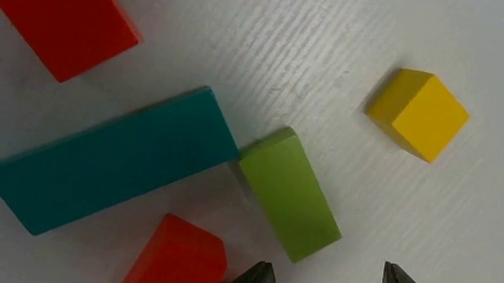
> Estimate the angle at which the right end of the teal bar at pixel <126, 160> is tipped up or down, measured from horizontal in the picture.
23° up
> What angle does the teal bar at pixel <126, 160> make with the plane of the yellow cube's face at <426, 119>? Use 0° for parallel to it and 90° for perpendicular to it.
0°
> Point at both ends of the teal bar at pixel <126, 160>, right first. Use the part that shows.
<224, 119> and <9, 208>
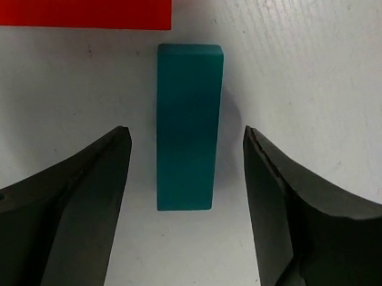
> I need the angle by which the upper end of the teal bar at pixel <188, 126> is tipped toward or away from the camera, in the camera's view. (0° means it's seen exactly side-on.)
31° toward
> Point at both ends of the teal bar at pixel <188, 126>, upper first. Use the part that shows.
<190, 44> and <186, 211>
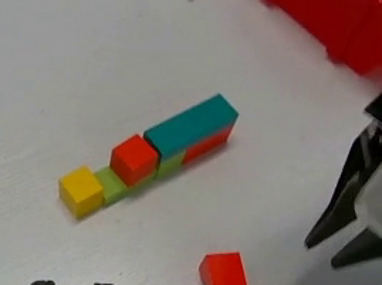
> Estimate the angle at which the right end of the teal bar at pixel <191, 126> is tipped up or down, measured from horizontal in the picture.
27° up
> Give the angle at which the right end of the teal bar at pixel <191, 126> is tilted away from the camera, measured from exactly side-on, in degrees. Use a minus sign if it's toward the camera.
30
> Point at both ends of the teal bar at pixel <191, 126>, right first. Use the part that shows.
<234, 104> and <150, 148>
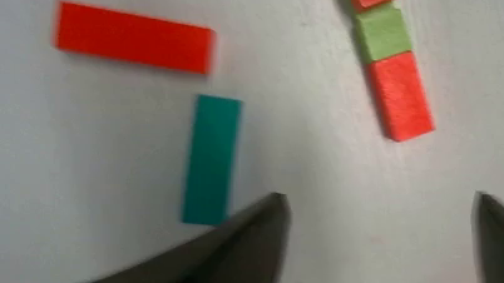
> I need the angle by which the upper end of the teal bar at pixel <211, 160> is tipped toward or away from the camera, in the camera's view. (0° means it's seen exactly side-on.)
8° toward
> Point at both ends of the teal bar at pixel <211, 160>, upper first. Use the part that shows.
<218, 97> and <203, 224>
